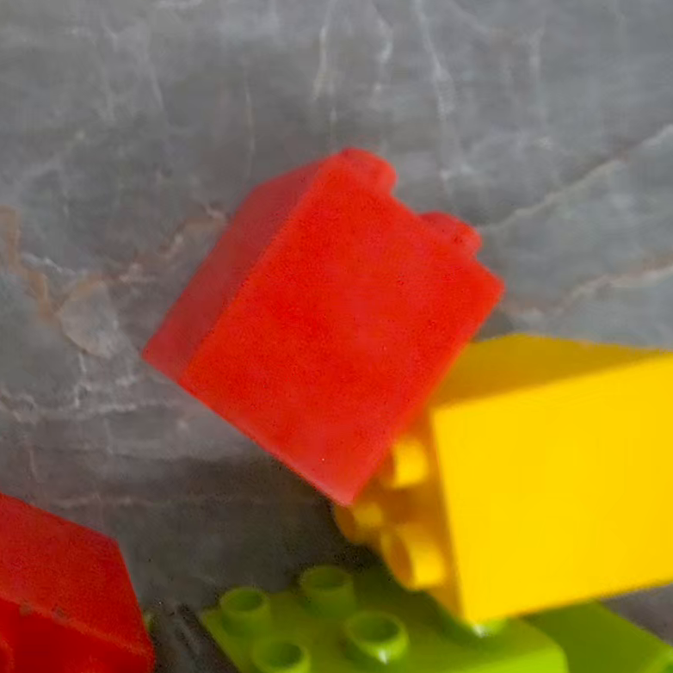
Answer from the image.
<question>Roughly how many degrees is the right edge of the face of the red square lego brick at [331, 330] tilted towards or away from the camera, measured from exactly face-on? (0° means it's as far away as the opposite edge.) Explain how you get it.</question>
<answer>Normal (right, down, forward): x=0.46, y=0.11, z=-0.88
Result: Away from the camera by 27°.</answer>
